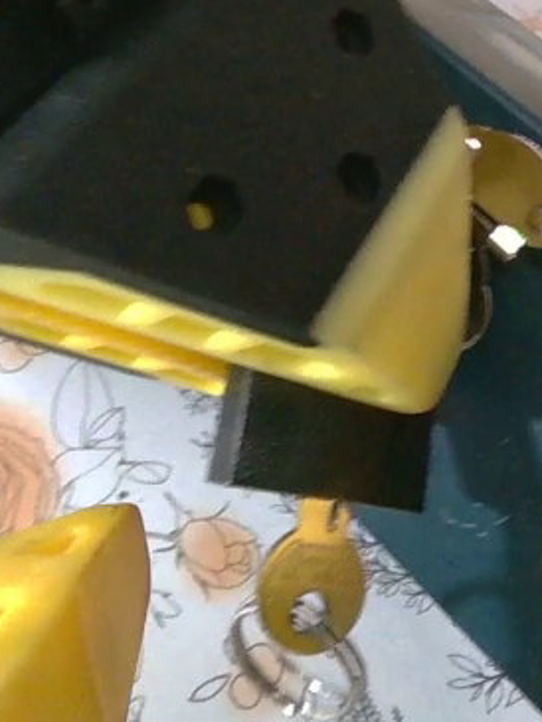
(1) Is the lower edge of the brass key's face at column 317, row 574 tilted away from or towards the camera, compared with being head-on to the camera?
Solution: Away from the camera.
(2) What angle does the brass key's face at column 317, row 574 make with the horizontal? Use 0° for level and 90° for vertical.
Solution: 39°.
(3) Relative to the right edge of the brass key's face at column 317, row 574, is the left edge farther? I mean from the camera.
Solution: Nope.
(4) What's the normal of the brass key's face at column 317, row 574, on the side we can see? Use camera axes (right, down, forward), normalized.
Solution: x=0.25, y=0.13, z=-0.96
